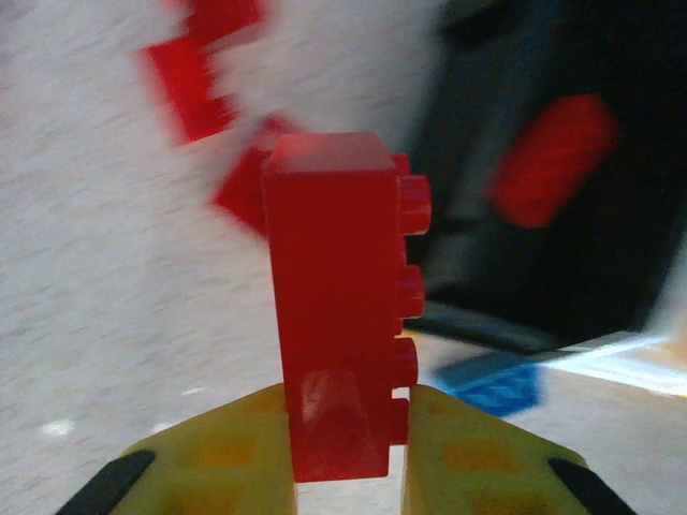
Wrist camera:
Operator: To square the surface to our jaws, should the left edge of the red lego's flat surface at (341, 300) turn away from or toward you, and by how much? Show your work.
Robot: Normal (right, down, forward): [0.09, 0.38, -0.92]
Line between the fingertips: [1.00, 0.00, -0.02]
Result: turn it away from me by 6 deg
